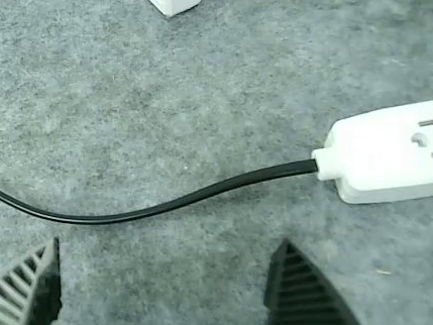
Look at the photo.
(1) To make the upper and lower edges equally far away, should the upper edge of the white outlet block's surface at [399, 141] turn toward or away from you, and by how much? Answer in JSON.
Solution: {"turn": "toward", "degrees": 25}
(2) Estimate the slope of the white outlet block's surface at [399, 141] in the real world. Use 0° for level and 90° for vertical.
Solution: 7°
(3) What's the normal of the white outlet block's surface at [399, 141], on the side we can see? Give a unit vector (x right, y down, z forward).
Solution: x=0.05, y=-0.37, z=-0.93
